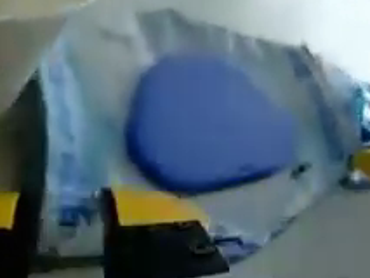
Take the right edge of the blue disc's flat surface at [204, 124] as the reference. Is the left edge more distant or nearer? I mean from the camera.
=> nearer
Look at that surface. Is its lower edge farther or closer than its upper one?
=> closer
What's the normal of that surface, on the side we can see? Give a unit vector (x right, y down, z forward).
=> (0.58, -0.41, -0.71)
